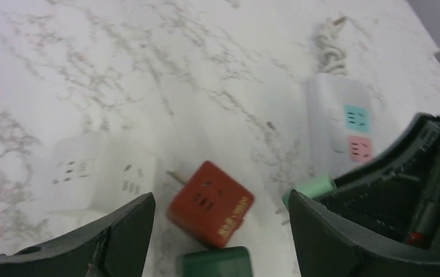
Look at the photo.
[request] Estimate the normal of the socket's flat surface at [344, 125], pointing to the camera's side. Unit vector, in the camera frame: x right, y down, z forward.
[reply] [0.23, -0.39, -0.89]
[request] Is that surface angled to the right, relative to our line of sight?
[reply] Yep.
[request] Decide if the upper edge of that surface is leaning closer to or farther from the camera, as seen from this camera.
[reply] Farther from the camera.
